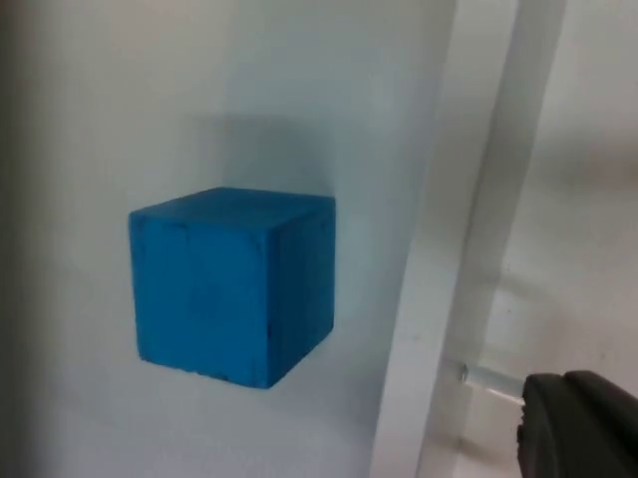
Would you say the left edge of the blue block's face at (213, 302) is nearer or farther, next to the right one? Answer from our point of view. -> Farther
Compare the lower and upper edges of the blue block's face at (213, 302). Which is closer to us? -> The upper edge
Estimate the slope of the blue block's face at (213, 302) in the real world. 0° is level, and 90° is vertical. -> 8°
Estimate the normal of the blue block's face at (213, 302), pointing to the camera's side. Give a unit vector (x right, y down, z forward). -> [-0.43, 0.22, -0.87]
